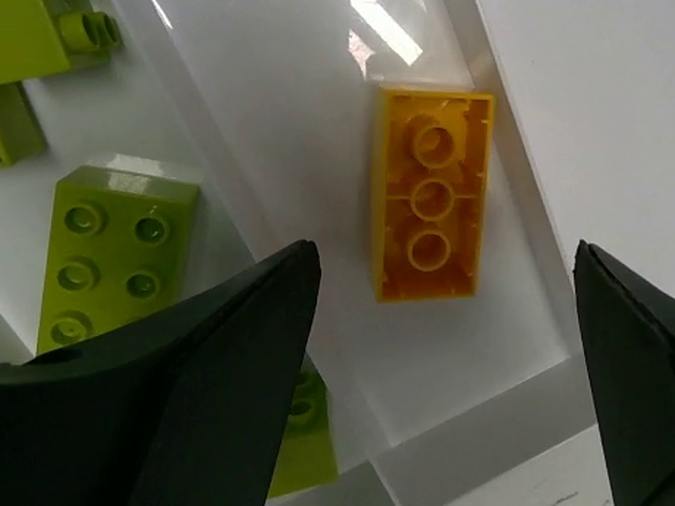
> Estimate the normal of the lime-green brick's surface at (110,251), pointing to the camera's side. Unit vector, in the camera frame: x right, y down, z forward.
x=0.05, y=0.33, z=-0.94
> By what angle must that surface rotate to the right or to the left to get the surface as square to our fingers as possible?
Turn it 19° to the left.
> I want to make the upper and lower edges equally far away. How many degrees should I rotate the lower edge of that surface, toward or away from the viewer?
Turn it 20° toward the viewer.
